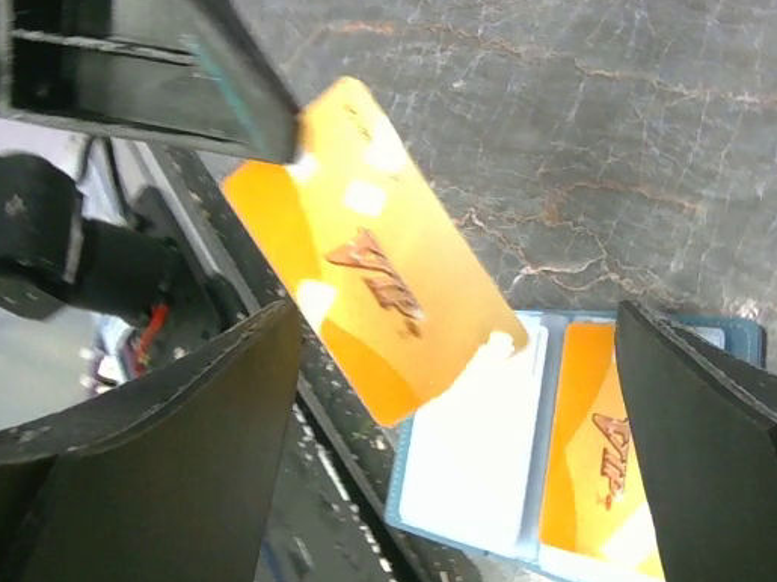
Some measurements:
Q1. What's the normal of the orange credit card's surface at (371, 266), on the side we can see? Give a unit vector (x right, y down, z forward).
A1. (-0.33, 0.20, -0.92)

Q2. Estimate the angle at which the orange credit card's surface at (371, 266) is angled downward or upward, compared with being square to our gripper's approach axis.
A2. up by 43°

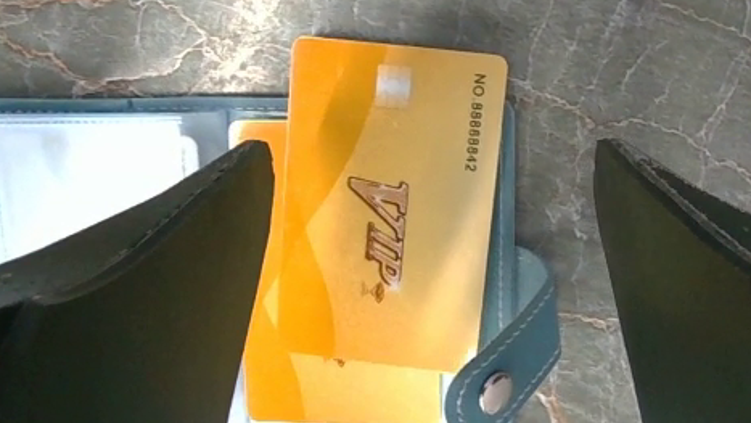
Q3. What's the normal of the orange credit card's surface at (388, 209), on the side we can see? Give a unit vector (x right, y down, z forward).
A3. (-0.14, 0.33, -0.93)

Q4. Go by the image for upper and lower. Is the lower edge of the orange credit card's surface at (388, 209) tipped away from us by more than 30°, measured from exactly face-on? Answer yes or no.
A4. no

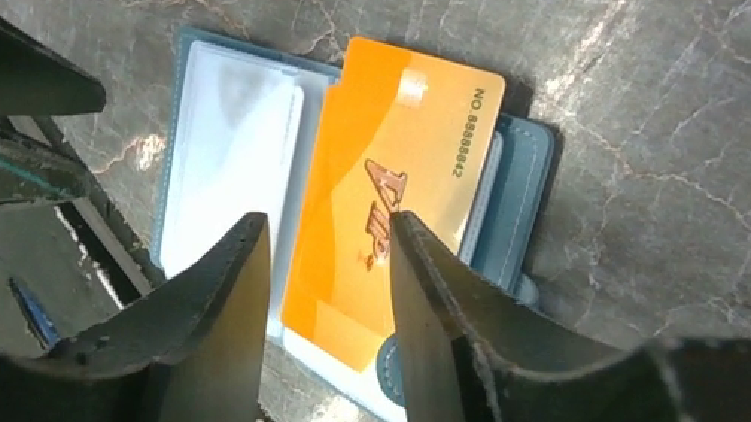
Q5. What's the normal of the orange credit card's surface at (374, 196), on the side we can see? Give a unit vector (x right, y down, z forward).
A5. (-0.59, 0.10, -0.80)

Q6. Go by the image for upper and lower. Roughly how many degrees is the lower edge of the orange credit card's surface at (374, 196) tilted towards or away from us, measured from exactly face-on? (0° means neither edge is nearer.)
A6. away by 6°

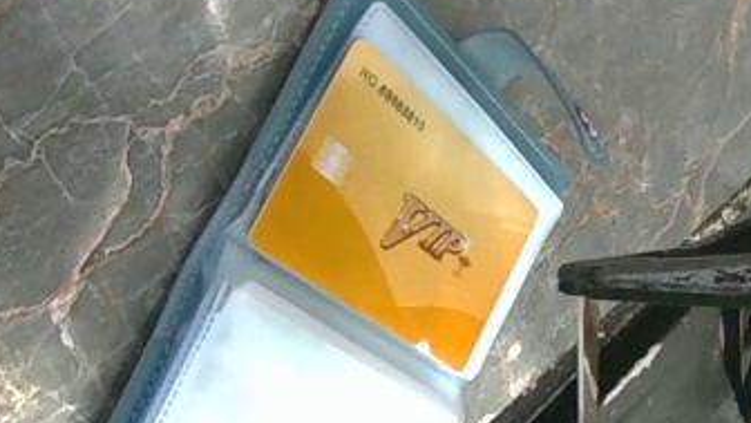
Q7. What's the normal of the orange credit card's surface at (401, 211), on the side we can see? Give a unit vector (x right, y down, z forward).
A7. (0.67, 0.17, -0.73)

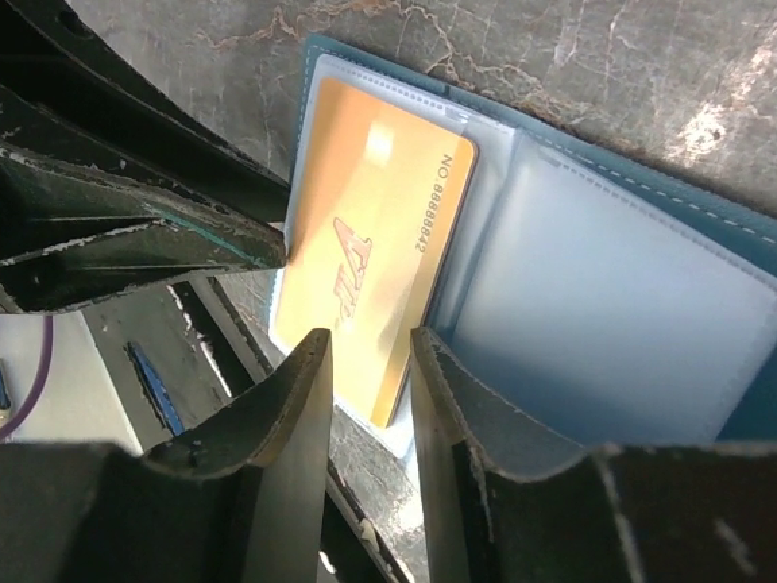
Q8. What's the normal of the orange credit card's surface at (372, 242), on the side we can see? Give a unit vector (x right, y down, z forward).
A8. (-0.68, 0.14, -0.72)

